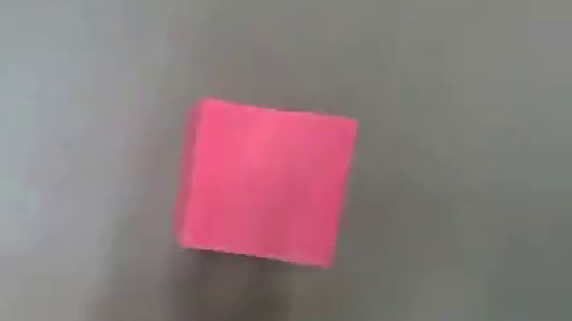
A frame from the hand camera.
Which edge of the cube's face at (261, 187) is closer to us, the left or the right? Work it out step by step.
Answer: Normal (right, down, forward): (0.27, -0.01, -0.96)
Result: left
